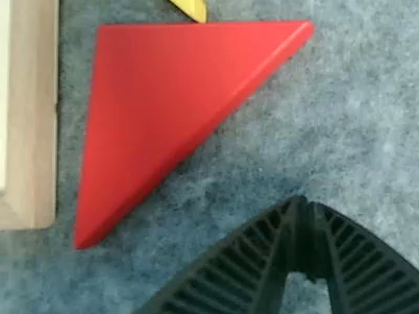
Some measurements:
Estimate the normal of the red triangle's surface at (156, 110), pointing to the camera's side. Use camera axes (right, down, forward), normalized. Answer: [-0.47, -0.02, -0.88]
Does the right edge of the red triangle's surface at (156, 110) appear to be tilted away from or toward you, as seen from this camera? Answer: toward
